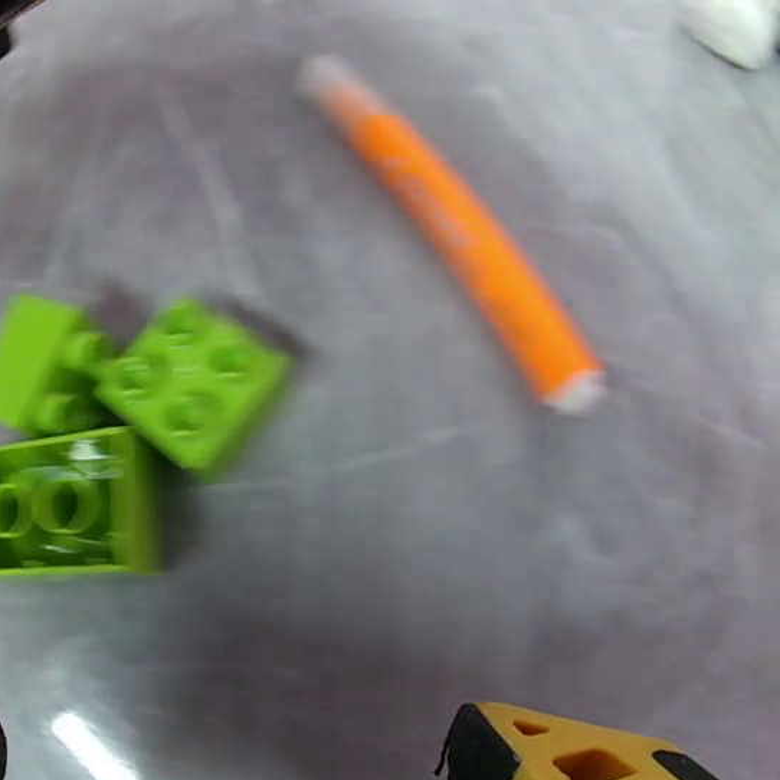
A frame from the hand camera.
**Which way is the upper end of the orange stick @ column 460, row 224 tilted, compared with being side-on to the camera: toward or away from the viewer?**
away from the viewer

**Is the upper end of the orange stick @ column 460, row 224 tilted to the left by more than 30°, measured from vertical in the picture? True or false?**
true

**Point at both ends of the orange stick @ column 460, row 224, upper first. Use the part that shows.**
column 308, row 58 and column 587, row 410

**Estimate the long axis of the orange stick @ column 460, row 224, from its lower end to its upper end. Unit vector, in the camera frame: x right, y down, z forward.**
(-0.49, -0.83, 0.29)

